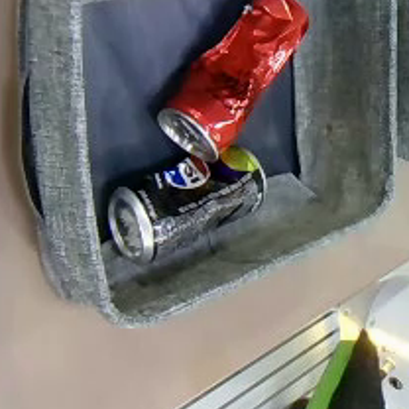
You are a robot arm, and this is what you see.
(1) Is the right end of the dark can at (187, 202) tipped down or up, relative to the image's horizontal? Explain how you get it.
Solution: Ends: right (263, 173); left (110, 232)
Result: up
